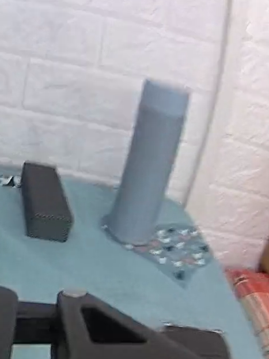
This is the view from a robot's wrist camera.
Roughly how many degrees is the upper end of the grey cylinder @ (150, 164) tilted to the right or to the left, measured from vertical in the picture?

16 degrees right

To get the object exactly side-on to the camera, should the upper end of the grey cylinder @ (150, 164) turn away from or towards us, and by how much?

turn it 16 degrees away from us

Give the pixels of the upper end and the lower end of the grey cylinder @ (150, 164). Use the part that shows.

(170, 84) and (123, 242)

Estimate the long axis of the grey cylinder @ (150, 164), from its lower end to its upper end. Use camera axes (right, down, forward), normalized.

x=0.30, y=-0.91, z=-0.30

